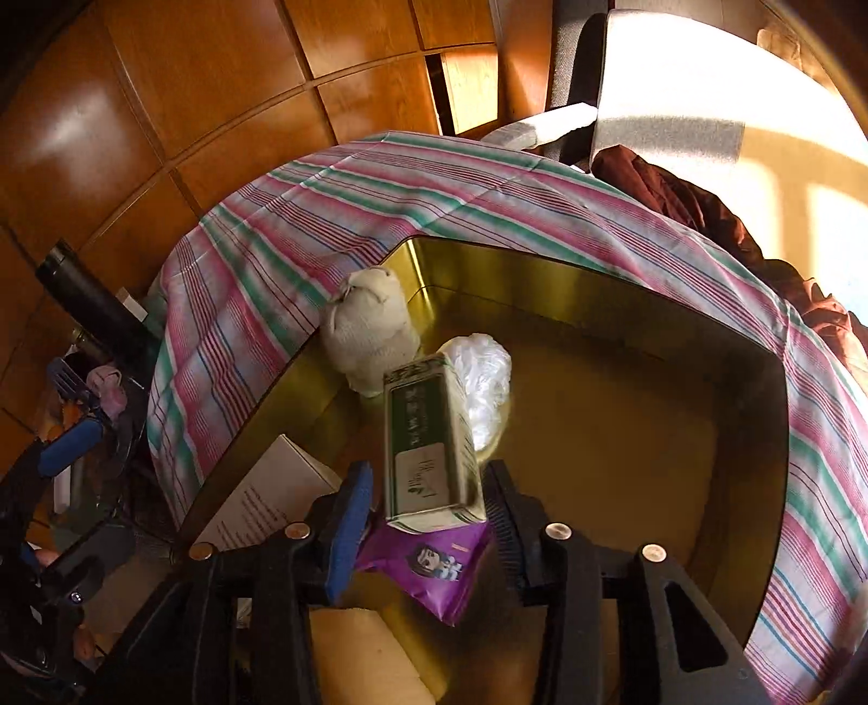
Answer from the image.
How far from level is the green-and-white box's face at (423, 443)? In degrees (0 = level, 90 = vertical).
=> 11 deg.
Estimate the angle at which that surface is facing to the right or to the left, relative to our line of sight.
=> 24 deg to the left.
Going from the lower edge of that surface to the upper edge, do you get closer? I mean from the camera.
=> Nope.
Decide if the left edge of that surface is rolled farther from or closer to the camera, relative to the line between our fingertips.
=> Farther from the camera.
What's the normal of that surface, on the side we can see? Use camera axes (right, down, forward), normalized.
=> [-0.34, -0.64, -0.69]
